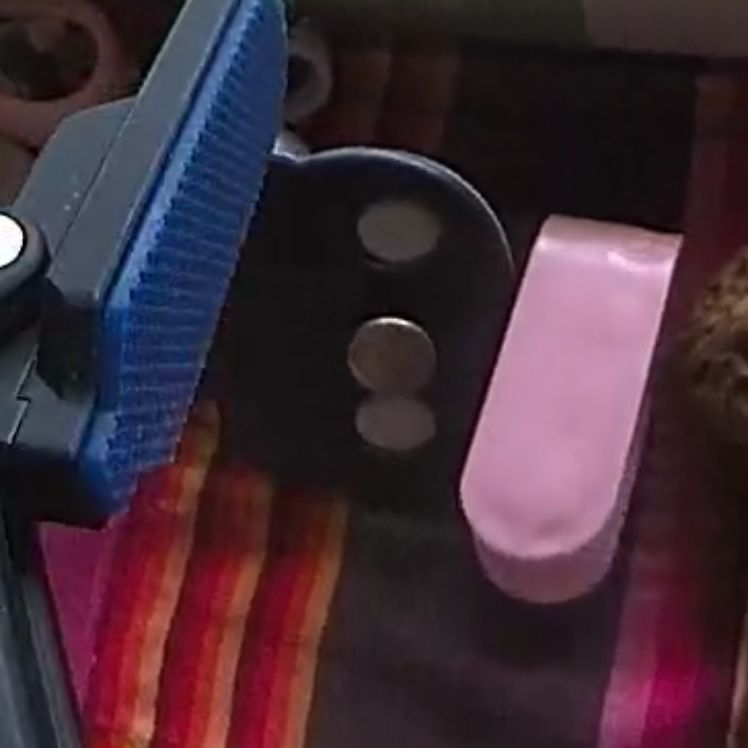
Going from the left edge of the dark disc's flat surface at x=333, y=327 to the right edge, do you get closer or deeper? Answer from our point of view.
Closer.

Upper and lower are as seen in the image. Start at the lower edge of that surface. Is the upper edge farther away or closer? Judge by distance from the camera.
Closer.

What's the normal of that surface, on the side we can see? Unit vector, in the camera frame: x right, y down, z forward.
(-0.21, 0.36, -0.91)

